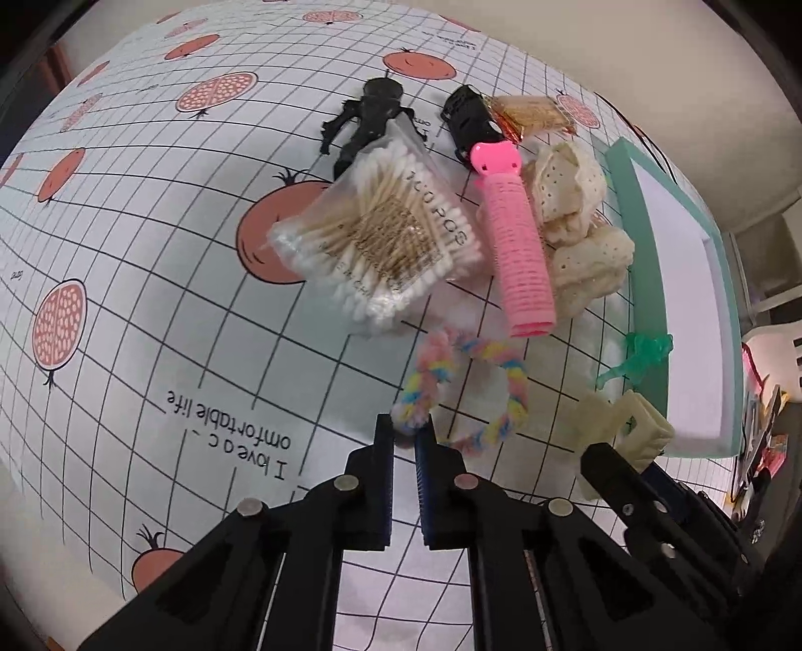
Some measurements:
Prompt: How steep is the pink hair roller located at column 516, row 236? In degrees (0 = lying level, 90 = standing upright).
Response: 3 degrees

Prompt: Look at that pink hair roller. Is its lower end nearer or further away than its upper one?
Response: Nearer

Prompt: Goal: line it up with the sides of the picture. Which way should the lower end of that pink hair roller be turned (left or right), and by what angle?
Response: Turn it left by 11 degrees

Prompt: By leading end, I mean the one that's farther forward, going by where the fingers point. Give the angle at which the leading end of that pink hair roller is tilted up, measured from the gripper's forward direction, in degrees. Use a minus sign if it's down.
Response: 60

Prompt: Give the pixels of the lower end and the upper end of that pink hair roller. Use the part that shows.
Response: column 531, row 336 and column 491, row 140

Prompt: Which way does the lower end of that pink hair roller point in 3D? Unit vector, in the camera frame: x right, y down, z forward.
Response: (-0.01, 0.95, -0.31)

